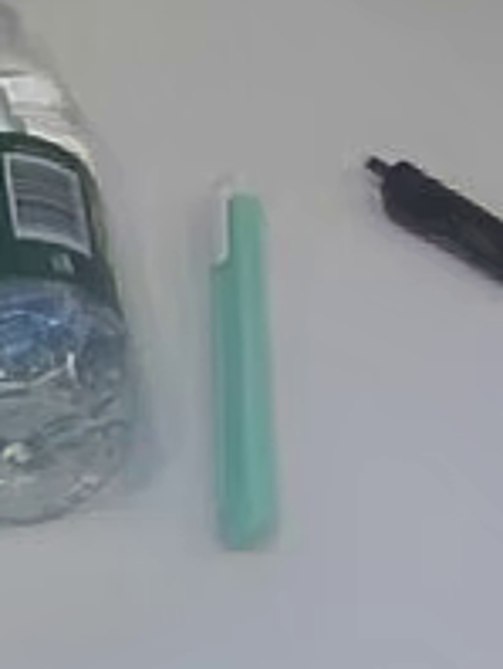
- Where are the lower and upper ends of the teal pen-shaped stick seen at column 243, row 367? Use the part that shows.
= column 248, row 549 and column 238, row 183
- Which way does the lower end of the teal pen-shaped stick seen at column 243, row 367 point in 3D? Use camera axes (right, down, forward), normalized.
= x=0.03, y=0.76, z=-0.65
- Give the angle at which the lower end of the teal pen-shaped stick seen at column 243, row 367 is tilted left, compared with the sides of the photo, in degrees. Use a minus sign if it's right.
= -2
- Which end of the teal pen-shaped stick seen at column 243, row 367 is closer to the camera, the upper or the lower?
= The lower end.
